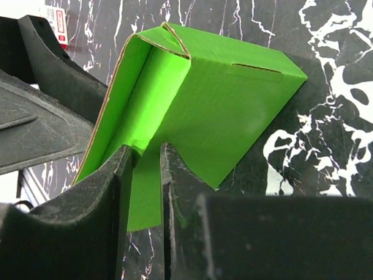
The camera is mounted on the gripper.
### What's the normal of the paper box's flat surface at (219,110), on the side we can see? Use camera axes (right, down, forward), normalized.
[0.47, 0.68, -0.57]

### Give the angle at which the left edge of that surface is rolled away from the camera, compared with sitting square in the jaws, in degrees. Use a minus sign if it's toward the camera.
-24

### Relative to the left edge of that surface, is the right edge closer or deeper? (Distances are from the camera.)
Deeper

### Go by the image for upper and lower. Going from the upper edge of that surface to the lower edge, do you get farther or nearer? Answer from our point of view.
Farther

